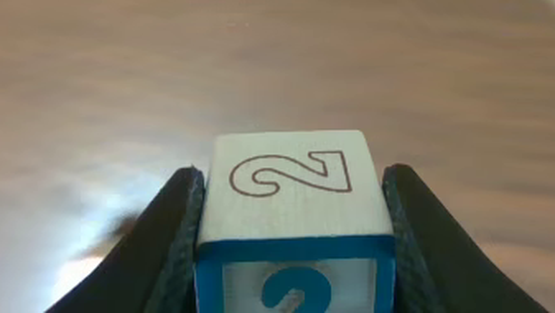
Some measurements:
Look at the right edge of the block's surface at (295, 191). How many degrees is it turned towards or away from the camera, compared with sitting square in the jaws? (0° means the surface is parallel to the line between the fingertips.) 0 deg
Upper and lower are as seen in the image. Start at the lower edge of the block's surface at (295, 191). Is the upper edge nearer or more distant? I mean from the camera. more distant
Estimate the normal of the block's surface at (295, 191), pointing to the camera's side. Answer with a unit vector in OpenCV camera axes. [-0.01, -0.81, -0.59]
